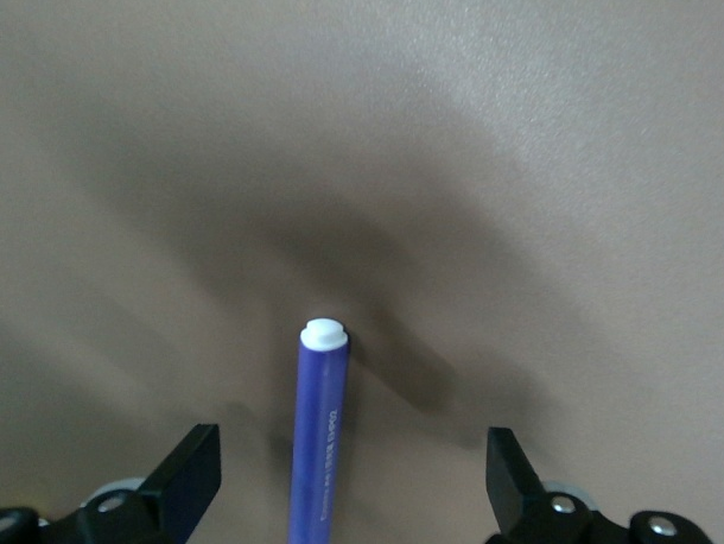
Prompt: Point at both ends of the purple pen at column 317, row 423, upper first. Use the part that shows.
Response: column 326, row 318 and column 306, row 543

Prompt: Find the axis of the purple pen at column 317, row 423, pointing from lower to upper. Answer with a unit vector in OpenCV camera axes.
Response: x=0.10, y=-0.94, z=-0.34

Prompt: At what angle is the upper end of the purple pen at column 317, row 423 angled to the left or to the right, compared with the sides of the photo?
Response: 5 degrees to the right

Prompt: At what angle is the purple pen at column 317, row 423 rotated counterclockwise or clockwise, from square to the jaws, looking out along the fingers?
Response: 8 degrees clockwise

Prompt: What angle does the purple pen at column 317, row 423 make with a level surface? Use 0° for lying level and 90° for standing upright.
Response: 1 degree

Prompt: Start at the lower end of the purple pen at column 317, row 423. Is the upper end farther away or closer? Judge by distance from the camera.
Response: Closer

